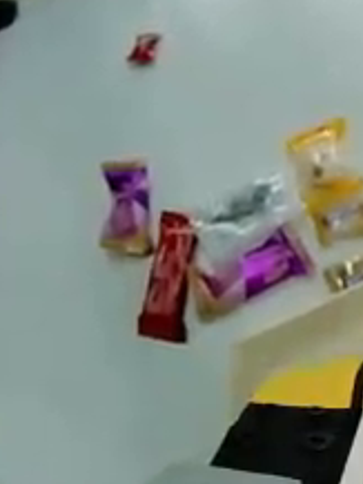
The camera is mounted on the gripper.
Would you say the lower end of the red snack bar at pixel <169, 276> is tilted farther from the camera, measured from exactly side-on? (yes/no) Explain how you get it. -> Ends: lower <159, 339>; upper <182, 213>
Axis, upper to lower (right, down, forward): (-0.21, 0.86, -0.46)
Result: No
